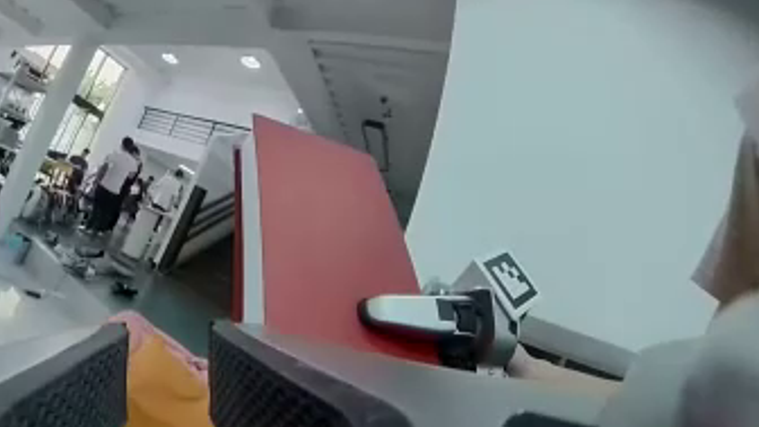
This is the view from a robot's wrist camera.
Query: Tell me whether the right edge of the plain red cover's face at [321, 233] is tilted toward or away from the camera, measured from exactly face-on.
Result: away from the camera
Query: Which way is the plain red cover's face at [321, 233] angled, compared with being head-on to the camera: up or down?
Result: up
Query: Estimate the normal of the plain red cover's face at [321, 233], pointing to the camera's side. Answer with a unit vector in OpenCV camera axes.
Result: [0.64, -0.52, -0.57]
